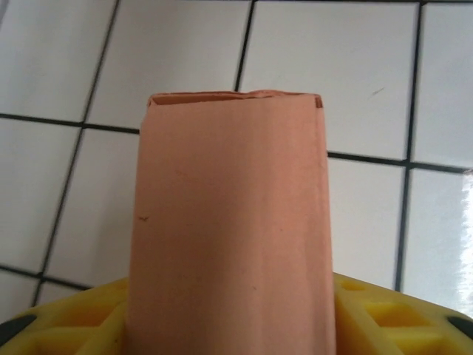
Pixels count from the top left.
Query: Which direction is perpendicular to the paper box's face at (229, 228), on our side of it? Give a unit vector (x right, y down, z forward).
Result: x=-0.02, y=-0.18, z=-0.98
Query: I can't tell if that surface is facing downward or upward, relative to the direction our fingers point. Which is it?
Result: Up.
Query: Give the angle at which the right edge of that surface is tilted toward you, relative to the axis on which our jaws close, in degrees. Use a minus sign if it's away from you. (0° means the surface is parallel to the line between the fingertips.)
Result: 1
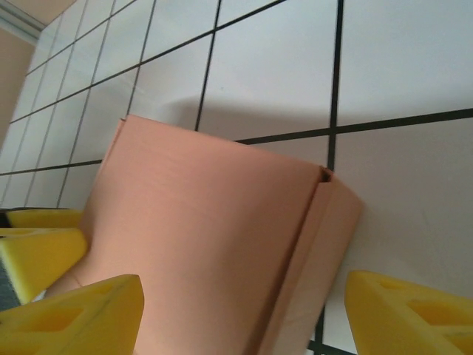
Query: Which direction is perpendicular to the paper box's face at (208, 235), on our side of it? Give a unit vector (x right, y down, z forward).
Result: x=-0.59, y=-0.28, z=-0.76
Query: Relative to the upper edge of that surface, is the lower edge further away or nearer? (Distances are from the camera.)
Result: Nearer.
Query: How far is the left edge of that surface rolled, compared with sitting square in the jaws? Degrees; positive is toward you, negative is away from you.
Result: -35
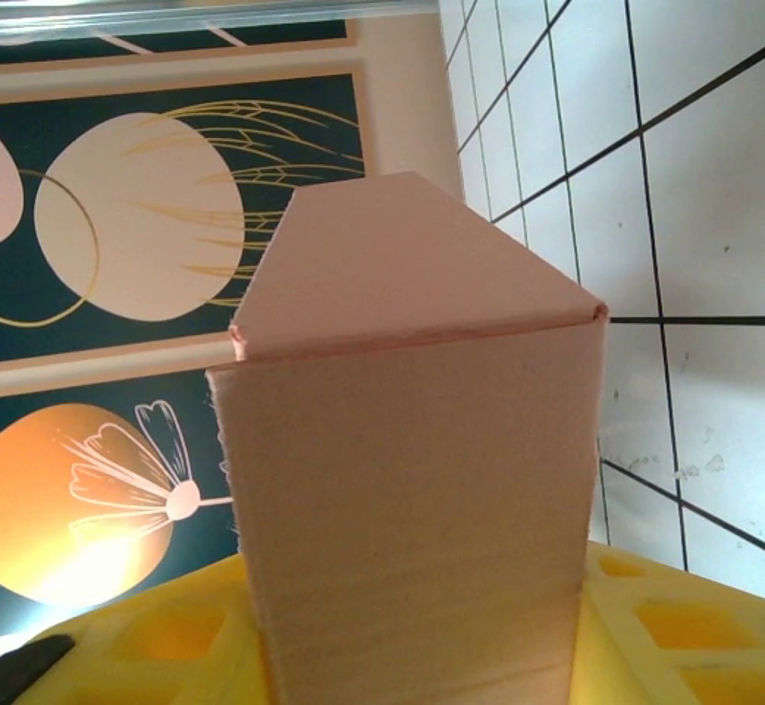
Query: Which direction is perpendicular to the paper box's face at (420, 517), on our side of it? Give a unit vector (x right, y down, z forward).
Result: x=0.10, y=0.35, z=-0.93
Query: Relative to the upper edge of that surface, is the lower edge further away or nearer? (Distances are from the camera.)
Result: Further away.
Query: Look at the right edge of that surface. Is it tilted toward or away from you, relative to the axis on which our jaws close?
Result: Away.
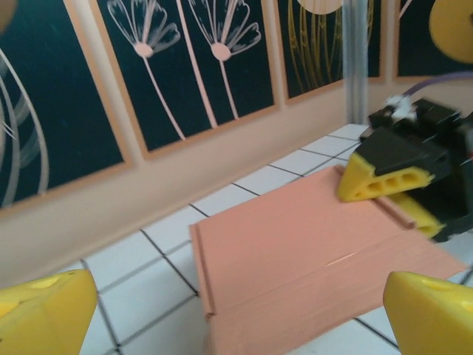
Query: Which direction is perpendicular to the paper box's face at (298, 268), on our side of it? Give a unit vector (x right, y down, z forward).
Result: x=-0.32, y=-0.81, z=-0.50
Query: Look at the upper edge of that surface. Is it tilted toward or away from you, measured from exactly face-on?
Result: Away.
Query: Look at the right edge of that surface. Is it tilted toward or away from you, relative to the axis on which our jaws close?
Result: Toward.
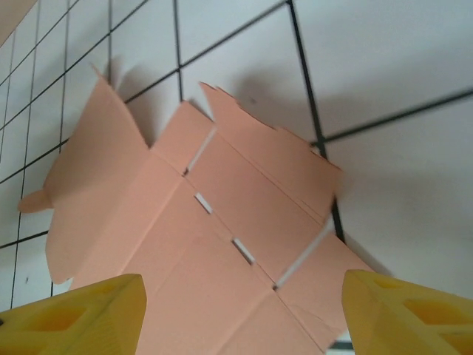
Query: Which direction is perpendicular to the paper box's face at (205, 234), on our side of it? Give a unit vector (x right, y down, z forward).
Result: x=-0.57, y=-0.18, z=-0.80
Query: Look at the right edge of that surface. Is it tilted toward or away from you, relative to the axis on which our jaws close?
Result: Toward.
